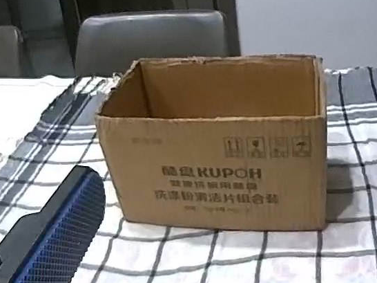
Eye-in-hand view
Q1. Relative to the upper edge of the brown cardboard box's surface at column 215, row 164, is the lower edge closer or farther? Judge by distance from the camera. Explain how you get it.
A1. Normal (right, down, forward): x=-0.24, y=0.58, z=-0.78
Result: Farther

